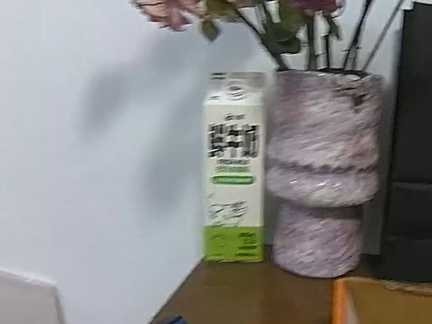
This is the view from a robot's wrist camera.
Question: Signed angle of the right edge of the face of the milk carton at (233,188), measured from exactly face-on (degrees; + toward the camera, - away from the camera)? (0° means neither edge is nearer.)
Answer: 4

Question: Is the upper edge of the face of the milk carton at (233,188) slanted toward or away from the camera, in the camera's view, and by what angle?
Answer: 15 degrees toward the camera.

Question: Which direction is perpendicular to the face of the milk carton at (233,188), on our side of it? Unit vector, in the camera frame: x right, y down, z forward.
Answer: (-0.11, 0.21, -0.97)

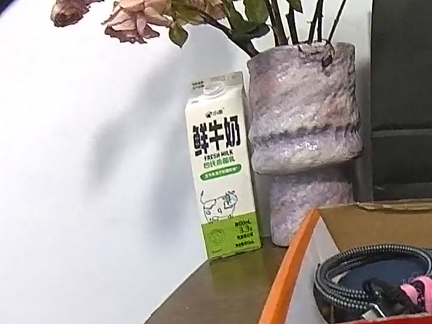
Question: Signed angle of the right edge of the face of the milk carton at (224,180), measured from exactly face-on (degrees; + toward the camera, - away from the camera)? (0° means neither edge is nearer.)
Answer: 8

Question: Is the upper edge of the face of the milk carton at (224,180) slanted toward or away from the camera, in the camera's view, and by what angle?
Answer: 5 degrees toward the camera.

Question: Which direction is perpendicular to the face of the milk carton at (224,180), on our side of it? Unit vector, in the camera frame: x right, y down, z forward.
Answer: (-0.15, 0.05, -0.99)

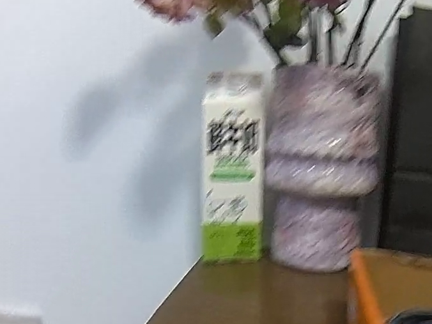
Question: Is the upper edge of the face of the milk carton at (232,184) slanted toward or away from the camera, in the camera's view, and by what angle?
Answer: 9 degrees toward the camera.

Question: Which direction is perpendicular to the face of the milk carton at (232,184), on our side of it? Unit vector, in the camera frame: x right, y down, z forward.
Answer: (-0.03, 0.11, -0.99)

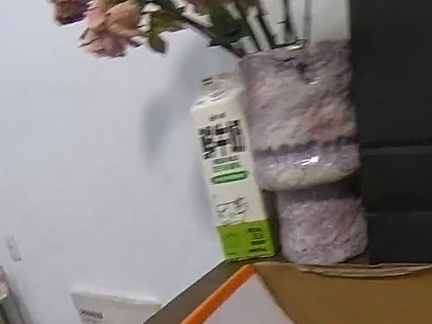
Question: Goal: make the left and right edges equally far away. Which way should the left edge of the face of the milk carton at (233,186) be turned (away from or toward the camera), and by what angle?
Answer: Turn it 26 degrees toward the camera.

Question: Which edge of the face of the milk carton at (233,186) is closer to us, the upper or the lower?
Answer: The upper edge.

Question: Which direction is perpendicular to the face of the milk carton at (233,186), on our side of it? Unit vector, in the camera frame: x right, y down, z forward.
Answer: (-0.46, 0.21, -0.86)

